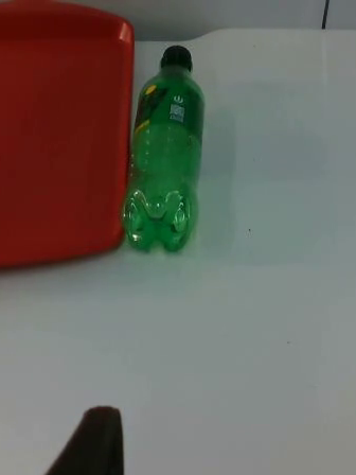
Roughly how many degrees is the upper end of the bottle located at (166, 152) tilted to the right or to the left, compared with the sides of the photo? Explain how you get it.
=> Ends: upper (178, 45); lower (154, 251)
Result: 6° to the right
